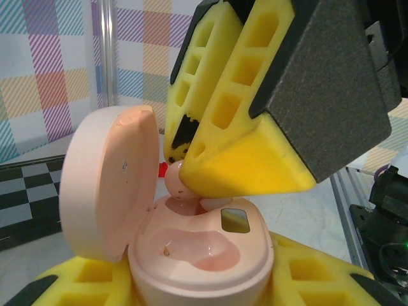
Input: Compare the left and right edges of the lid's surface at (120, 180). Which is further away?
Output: right
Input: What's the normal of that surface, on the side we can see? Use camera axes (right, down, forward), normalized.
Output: x=1.00, y=0.02, z=-0.04
